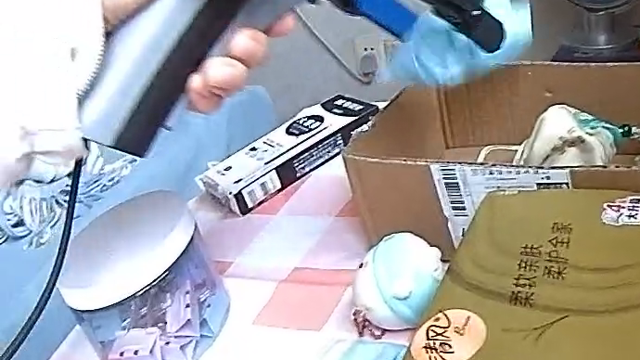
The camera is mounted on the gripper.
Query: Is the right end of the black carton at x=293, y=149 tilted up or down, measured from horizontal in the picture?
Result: up
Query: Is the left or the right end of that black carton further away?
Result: right
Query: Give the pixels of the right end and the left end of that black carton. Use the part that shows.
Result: x=379, y=94 and x=210, y=207
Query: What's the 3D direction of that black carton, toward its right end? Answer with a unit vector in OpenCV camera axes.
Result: [0.76, -0.50, 0.41]
